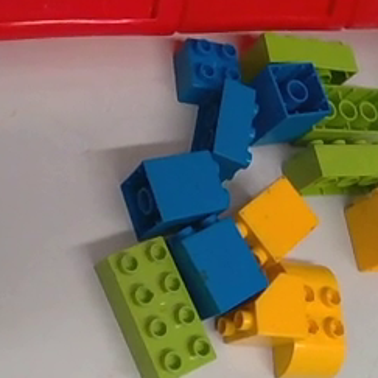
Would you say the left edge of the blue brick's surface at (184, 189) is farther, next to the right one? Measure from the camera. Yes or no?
No
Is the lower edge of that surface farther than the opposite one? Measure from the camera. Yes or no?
No
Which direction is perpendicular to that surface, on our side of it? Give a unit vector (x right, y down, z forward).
x=0.44, y=-0.38, z=-0.82
